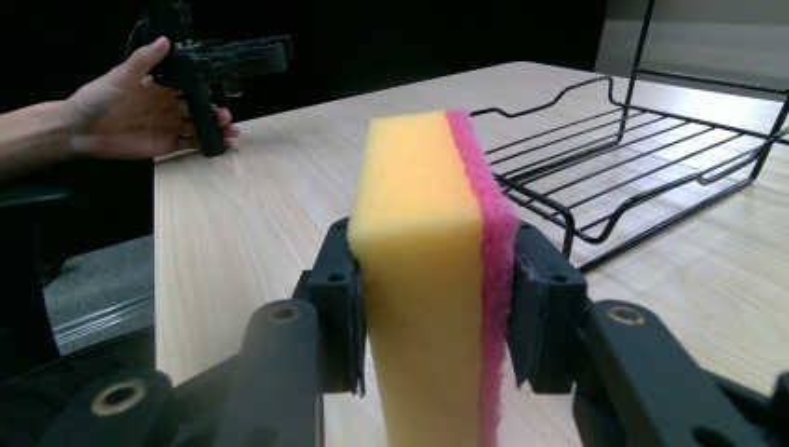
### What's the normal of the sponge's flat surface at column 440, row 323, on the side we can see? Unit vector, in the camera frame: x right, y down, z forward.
x=-0.05, y=0.43, z=-0.90

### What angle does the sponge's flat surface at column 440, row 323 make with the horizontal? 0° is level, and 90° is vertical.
83 deg

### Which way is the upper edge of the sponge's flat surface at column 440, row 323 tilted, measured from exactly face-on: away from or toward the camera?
toward the camera

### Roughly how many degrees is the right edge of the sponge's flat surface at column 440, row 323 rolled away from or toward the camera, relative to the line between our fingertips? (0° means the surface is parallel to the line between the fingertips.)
toward the camera by 3 deg

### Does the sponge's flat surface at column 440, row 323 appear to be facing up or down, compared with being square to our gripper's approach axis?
down

